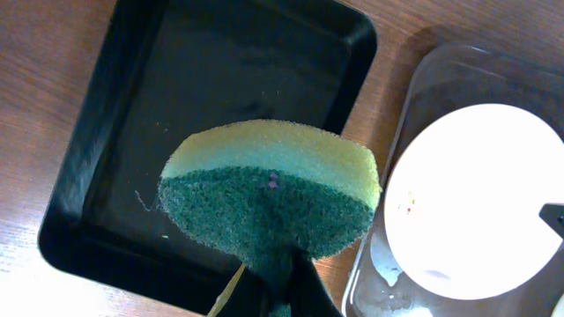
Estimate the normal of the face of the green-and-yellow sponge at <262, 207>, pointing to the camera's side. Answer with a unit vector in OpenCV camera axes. x=-0.04, y=0.61, z=-0.79
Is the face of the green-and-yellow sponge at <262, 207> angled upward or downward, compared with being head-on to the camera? down
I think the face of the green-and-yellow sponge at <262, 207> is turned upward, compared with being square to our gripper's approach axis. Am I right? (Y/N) N
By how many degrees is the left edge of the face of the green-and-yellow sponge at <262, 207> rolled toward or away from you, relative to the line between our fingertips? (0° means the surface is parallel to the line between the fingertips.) away by 2°
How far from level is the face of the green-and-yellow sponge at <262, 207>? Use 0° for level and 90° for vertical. 32°
